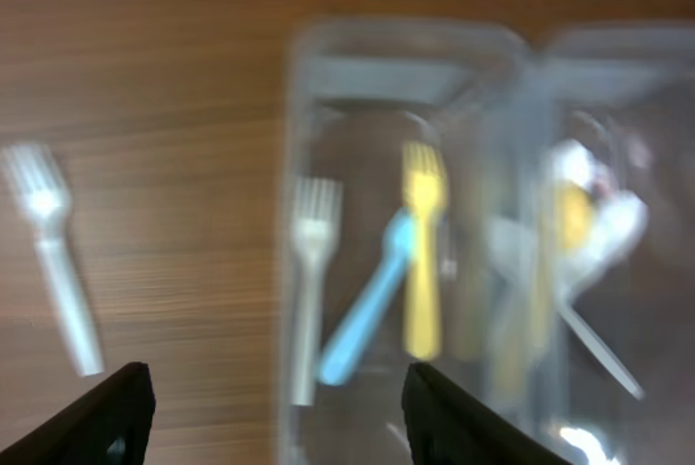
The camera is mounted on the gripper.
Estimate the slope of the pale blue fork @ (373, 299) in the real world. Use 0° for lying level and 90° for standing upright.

0 deg

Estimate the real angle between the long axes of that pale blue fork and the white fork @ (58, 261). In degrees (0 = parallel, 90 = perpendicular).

45 deg

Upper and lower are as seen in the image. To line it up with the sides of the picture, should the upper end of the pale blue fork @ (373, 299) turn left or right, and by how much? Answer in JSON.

{"turn": "left", "degrees": 28}

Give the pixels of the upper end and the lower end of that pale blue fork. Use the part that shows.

(417, 214) and (328, 385)

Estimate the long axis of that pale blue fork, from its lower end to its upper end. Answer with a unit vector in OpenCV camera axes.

(0.46, -0.88, 0.12)

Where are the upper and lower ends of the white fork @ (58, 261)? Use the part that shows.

(25, 143) and (90, 376)

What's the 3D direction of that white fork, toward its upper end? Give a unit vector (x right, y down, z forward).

(-0.30, -0.96, 0.00)

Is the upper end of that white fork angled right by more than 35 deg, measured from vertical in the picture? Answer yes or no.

no

